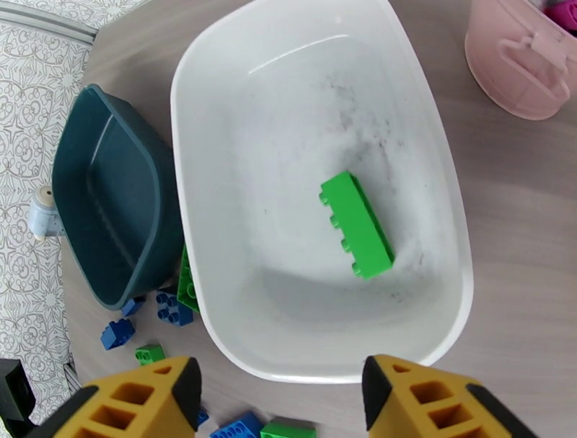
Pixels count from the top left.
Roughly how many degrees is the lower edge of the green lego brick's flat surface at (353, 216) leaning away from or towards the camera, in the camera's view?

1° towards

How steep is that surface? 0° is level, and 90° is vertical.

4°

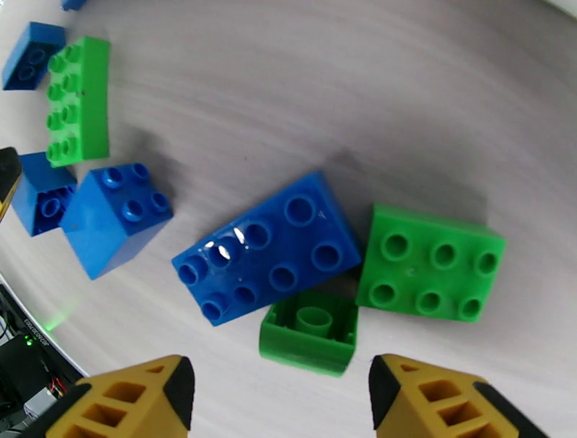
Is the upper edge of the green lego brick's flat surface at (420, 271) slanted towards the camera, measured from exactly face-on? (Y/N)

Y

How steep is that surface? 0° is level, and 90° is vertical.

1°

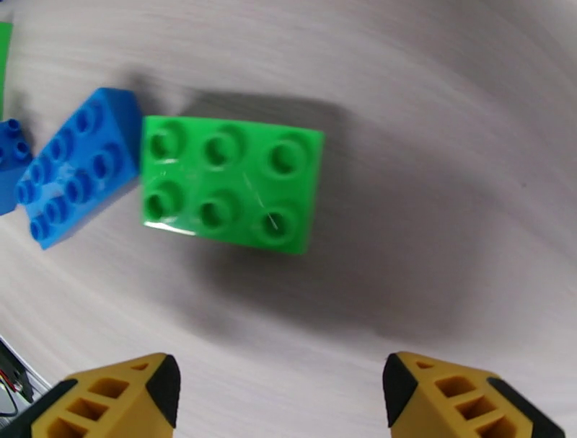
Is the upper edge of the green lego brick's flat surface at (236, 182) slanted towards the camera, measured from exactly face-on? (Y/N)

Y

